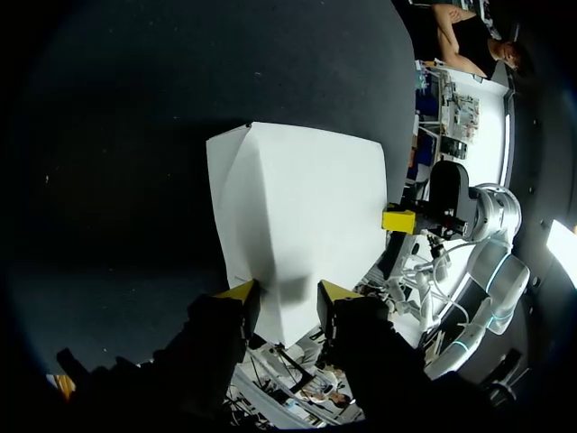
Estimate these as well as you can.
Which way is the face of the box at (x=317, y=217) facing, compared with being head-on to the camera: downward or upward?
downward

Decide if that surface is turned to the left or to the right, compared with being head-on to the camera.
to the right

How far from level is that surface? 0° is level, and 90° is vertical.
13 degrees

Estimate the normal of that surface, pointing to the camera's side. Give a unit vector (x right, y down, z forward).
(0.72, 0.11, -0.69)

